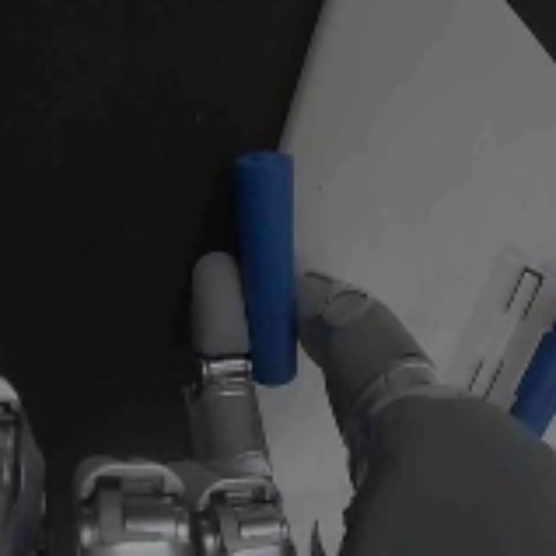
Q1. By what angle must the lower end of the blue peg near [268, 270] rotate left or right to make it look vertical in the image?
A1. turn it 4 degrees left

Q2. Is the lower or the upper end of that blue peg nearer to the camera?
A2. the upper end

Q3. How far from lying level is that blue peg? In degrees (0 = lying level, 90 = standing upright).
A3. 4 degrees

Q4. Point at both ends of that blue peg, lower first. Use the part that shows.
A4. [277, 386] and [260, 151]

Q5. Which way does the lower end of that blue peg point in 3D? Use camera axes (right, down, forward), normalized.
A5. (0.07, 0.91, 0.41)

